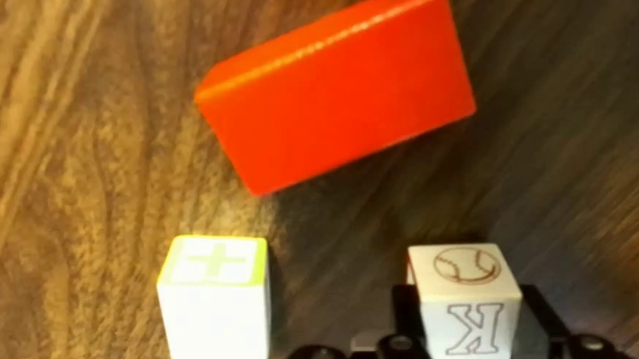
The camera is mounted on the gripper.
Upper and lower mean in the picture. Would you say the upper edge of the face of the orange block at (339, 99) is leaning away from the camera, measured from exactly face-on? no
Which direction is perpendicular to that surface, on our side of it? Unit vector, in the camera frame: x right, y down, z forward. [0.00, 0.46, -0.89]
